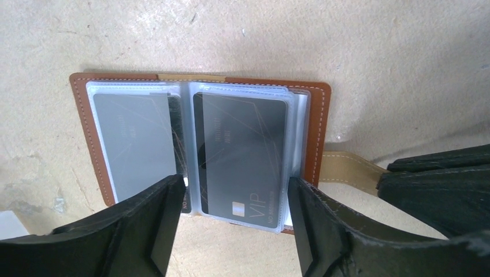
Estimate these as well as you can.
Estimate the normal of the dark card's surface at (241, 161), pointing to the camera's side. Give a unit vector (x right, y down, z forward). [-0.25, 0.38, -0.89]
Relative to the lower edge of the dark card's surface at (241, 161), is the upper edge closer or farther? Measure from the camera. closer
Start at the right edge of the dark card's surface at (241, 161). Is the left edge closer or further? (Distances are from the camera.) further
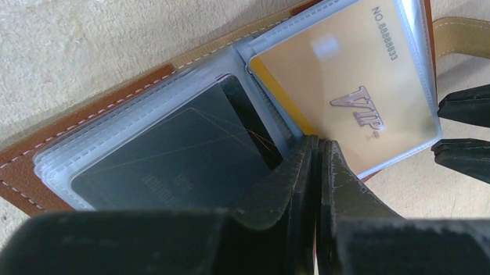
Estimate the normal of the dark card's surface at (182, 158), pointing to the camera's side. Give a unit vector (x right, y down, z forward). [0.35, 0.43, -0.84]
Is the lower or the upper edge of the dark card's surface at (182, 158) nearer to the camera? the upper edge
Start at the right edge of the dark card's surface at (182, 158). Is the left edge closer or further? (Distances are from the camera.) closer
